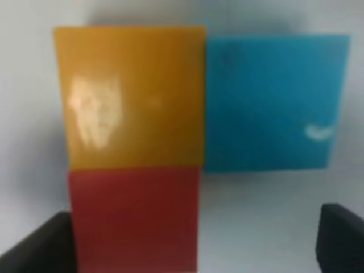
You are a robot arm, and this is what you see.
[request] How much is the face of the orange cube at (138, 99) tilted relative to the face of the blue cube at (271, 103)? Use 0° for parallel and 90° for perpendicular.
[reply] 0°
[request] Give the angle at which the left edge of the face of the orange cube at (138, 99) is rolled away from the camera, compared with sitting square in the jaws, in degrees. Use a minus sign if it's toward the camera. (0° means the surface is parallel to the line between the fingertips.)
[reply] -3
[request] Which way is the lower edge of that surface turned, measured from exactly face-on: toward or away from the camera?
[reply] away from the camera
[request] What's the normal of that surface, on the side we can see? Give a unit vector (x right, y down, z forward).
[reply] x=0.09, y=0.27, z=-0.96
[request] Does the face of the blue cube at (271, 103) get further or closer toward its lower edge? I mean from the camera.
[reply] further
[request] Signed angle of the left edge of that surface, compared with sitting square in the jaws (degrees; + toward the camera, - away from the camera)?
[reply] 3
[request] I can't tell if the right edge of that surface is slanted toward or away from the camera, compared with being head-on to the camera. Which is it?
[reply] away from the camera
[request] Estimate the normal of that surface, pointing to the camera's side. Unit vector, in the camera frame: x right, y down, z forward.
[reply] x=0.09, y=0.27, z=-0.96
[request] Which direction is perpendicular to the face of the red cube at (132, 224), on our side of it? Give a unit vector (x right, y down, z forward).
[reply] x=0.09, y=0.24, z=-0.97
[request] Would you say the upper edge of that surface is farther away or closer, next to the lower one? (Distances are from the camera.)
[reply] closer
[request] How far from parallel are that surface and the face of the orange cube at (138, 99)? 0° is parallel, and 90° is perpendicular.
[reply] 2°
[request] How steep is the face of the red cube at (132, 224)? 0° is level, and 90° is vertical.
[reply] 2°
